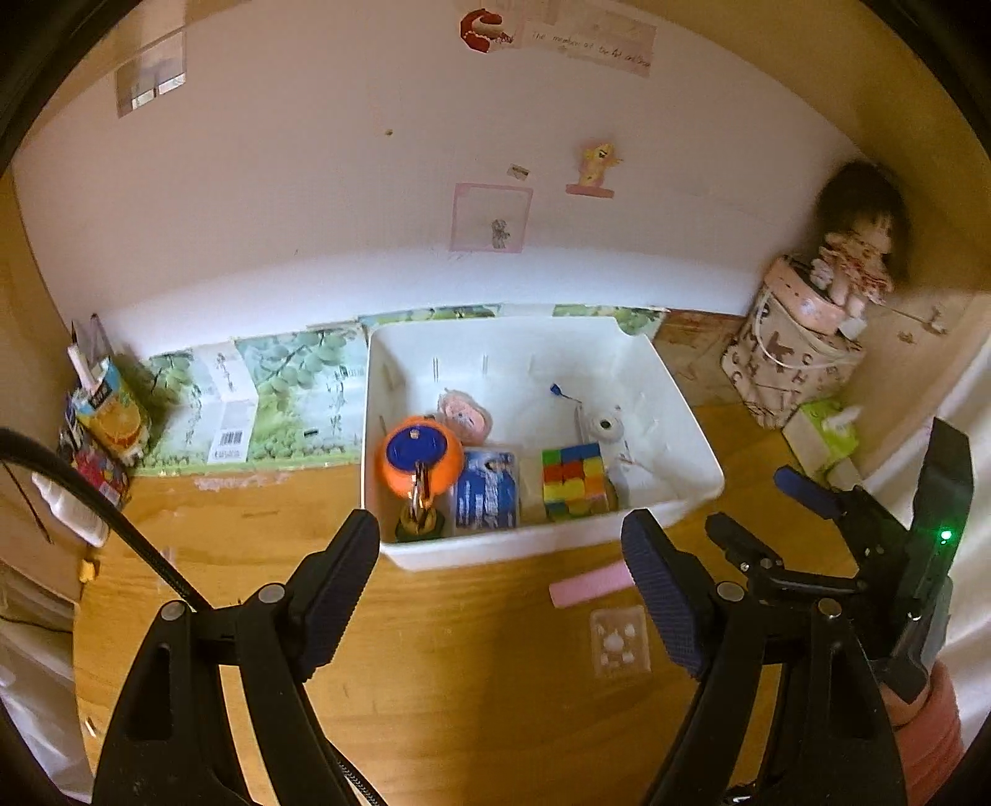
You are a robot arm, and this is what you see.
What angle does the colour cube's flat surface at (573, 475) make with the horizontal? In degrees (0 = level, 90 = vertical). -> 23°
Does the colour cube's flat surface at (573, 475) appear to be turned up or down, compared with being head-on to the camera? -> up
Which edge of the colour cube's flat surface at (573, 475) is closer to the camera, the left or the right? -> right
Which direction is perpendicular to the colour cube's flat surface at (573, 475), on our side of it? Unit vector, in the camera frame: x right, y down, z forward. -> [-0.30, -0.64, -0.71]
